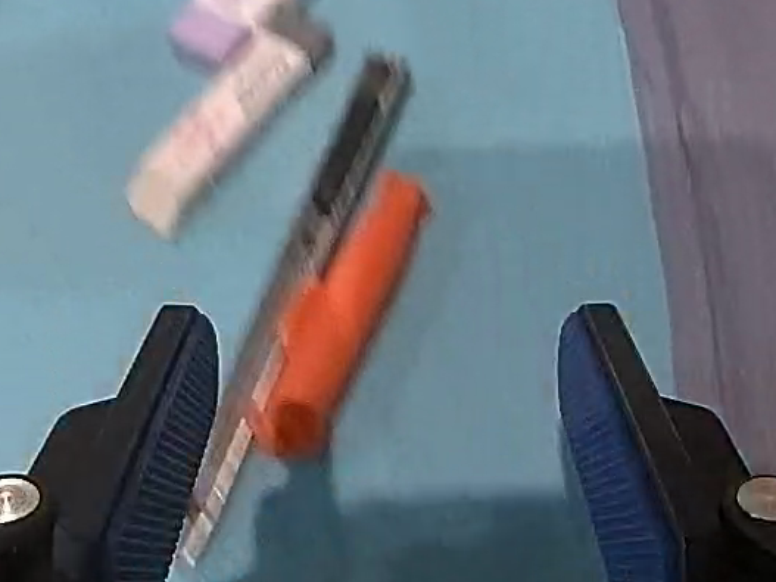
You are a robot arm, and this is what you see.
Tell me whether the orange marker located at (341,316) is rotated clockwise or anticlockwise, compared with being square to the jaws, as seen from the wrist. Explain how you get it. Ends: upper (412,178); lower (270,452)
Axis, lower to upper (right, down, forward): [0.42, -0.86, 0.30]
Fingers: [0.00, -0.46, 0.89]
Result: Clockwise
